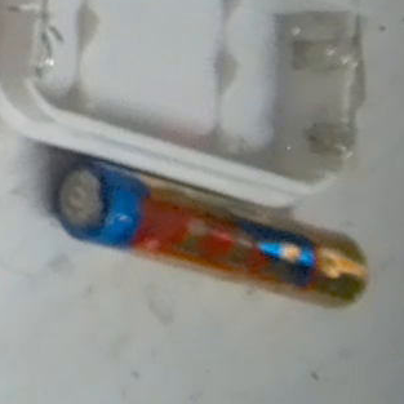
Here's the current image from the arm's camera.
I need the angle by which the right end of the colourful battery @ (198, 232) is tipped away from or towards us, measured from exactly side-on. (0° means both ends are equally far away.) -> away by 47 deg
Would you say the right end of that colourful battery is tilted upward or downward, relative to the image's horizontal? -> down
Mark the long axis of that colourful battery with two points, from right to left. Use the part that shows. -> (366, 284) and (58, 188)
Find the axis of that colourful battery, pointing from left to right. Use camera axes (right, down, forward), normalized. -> [0.66, 0.18, 0.73]
